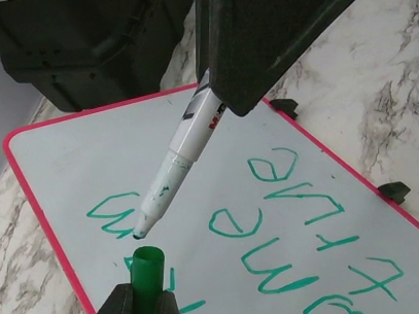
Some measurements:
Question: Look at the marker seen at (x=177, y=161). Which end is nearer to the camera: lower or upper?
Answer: the upper end

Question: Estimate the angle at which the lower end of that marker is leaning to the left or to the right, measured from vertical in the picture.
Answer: to the left by 28 deg

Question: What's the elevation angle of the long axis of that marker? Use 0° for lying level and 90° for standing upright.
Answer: 26 deg

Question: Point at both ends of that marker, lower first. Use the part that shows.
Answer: (x=136, y=239) and (x=221, y=78)

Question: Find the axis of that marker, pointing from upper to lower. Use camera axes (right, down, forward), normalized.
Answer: (-0.48, 0.87, 0.13)

